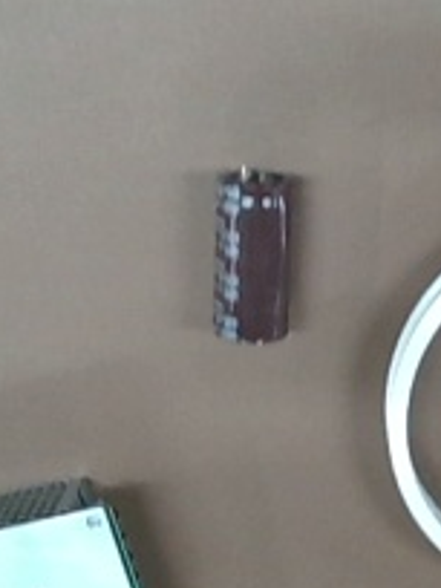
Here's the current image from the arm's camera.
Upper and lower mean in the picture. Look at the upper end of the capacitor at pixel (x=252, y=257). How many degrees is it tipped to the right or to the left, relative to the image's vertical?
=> right by 2 degrees
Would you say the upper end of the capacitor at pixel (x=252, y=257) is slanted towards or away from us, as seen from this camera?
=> towards
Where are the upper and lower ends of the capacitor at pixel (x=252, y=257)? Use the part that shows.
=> (x=255, y=169) and (x=249, y=344)
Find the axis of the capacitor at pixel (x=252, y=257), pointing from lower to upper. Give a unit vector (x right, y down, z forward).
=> (0.03, -0.98, -0.21)
